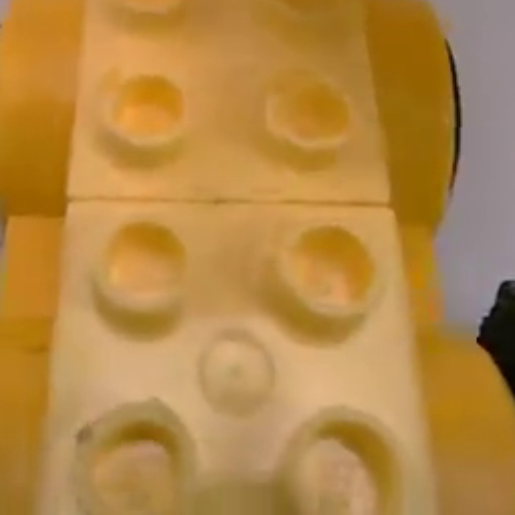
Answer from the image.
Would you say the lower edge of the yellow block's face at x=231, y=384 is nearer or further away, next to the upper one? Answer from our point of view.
Nearer.
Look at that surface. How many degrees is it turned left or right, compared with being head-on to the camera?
4 degrees right.
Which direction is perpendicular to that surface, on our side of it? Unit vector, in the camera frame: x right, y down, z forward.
(0.10, -0.35, -0.93)
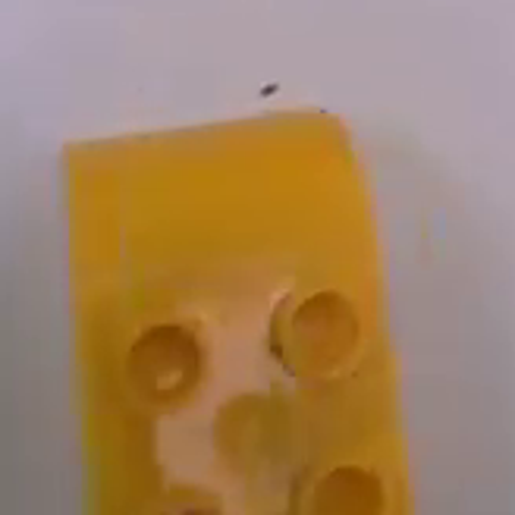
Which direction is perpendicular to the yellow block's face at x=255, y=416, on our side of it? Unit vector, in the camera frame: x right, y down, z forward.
(0.12, -0.05, -0.99)
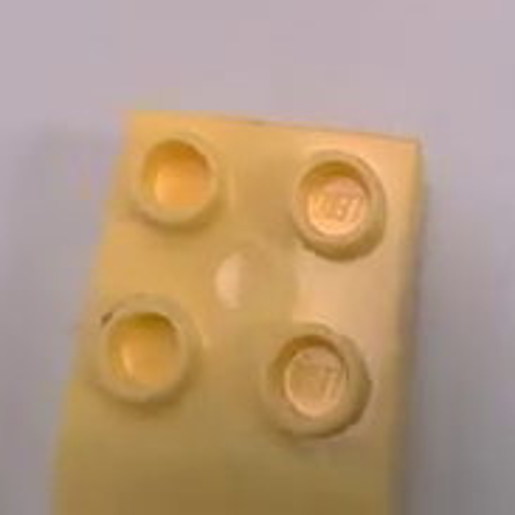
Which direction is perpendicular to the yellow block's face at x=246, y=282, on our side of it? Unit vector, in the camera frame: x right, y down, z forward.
(-0.14, -0.13, -0.98)
